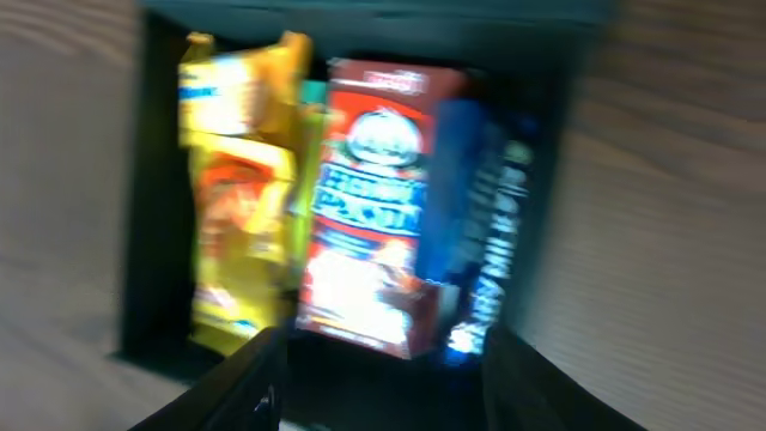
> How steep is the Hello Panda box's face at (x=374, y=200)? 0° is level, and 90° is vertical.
4°.
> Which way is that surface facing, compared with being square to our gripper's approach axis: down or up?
Up.
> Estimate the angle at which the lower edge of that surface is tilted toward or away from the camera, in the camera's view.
Away by 3°.
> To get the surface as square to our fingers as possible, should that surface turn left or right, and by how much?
Turn it right by 13°.
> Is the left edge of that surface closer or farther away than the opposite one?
Farther away.
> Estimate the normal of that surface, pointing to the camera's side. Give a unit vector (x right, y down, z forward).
(-0.21, 0.09, -0.97)
